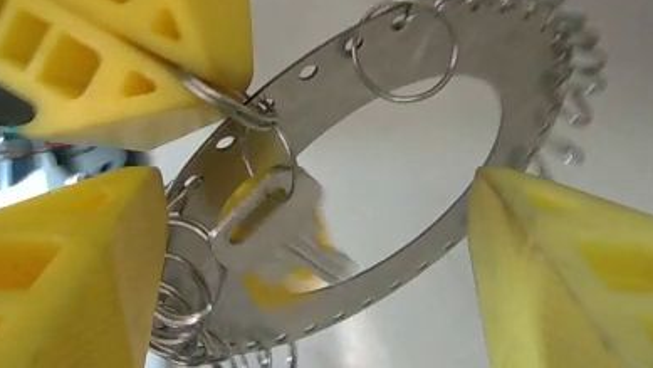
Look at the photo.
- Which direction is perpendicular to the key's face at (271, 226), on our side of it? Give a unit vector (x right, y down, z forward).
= x=0.43, y=0.70, z=-0.57
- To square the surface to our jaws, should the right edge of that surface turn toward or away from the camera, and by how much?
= Turn it toward the camera by 25 degrees.
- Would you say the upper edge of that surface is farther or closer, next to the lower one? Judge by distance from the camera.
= Closer.
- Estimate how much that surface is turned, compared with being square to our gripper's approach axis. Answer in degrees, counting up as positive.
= -5
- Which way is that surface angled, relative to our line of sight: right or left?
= Right.
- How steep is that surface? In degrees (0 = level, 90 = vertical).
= 85 degrees.
